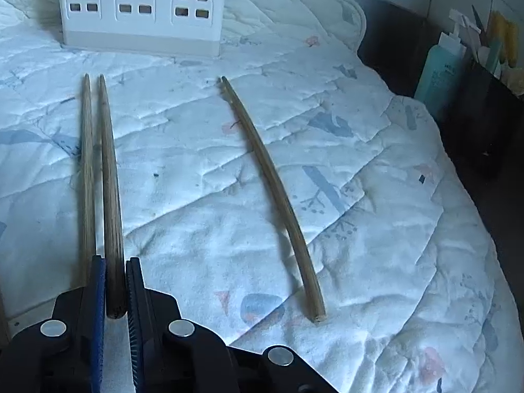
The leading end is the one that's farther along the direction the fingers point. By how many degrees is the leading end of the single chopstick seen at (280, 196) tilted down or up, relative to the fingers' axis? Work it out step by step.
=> Ends: upper (222, 77); lower (321, 320)
Axis, lower to upper (right, down, forward): [-0.27, -0.70, 0.66]
Fingers: [-0.43, -0.29, 0.85]
Result: 28 deg up
